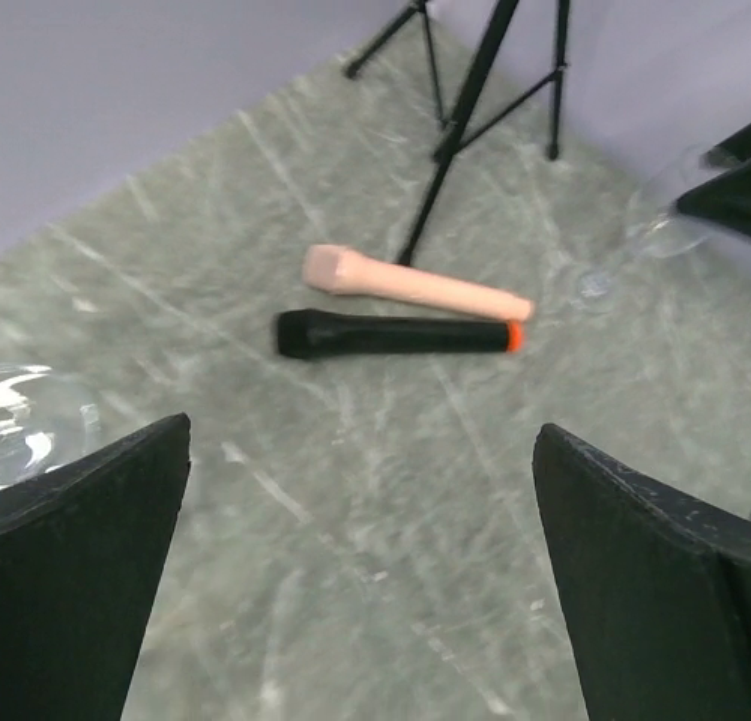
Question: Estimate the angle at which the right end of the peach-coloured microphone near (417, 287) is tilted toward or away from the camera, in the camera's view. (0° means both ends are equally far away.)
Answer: 17° away

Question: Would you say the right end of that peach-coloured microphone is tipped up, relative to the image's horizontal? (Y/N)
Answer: N

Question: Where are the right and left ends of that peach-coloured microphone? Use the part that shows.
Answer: (532, 311) and (304, 264)

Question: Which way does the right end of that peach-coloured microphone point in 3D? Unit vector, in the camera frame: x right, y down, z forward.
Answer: [0.96, 0.16, 0.23]

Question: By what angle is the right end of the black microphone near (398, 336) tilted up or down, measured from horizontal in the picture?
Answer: 1° down

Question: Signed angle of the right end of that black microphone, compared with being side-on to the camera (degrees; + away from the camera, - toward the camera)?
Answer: 21

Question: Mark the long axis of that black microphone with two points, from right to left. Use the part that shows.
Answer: (522, 339) and (275, 333)

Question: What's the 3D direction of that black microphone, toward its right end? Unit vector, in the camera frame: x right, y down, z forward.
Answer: [0.95, 0.01, 0.30]

